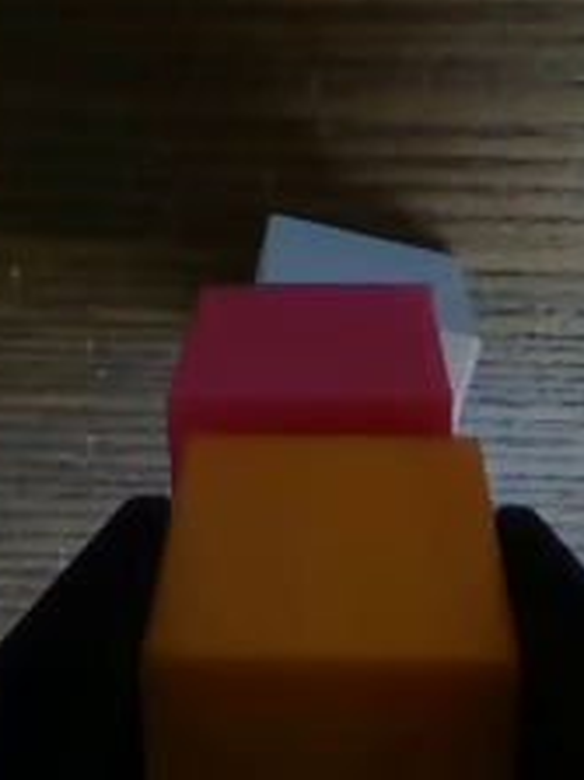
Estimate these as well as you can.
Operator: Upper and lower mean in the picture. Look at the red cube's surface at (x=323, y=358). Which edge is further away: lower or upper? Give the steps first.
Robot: Normal (right, down, forward): (-0.05, -0.89, -0.46)
Result: The upper edge.
